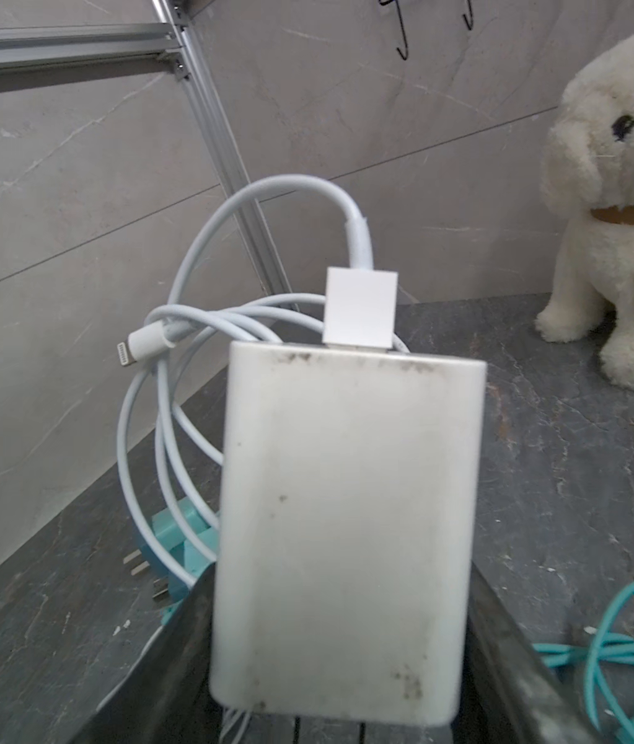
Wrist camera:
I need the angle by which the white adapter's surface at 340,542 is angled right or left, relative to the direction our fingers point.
left by 1 deg

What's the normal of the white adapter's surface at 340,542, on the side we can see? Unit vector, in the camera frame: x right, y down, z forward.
[-0.07, 0.04, -1.00]

